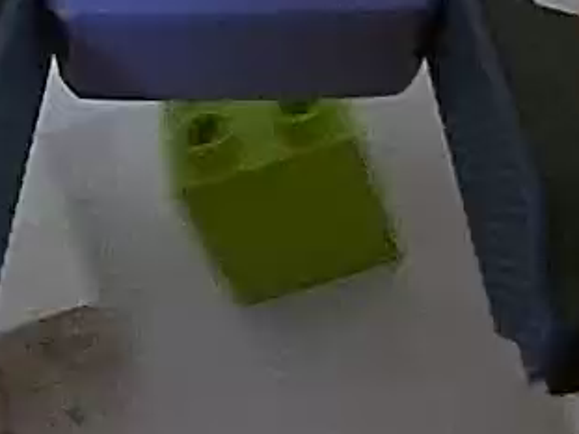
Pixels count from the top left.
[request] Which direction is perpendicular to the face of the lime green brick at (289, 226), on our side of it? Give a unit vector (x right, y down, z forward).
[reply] (0.17, 0.76, -0.62)
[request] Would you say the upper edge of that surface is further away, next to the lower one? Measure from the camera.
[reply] no
